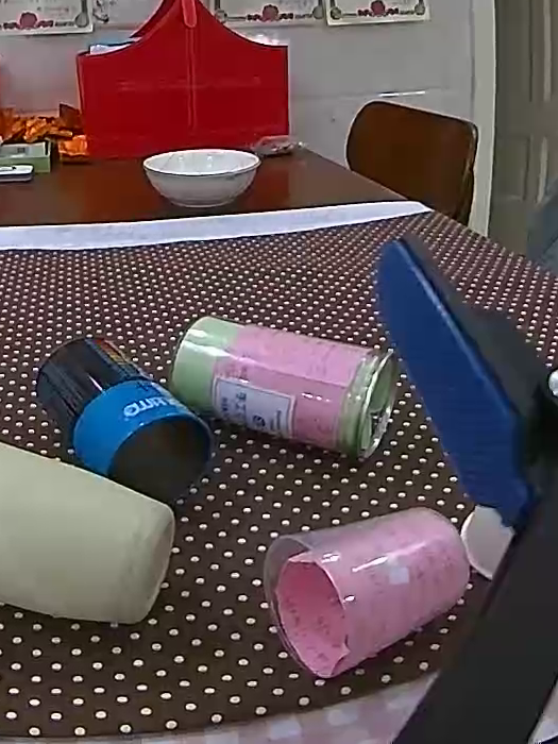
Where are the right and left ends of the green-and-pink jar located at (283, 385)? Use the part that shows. (392, 411) and (174, 354)
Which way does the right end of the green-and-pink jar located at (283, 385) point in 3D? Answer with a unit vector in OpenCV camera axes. x=0.90, y=0.26, z=-0.35
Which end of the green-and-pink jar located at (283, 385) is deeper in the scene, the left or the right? The left end
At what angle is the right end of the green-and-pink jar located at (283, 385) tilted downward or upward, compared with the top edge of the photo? Downward by 15°
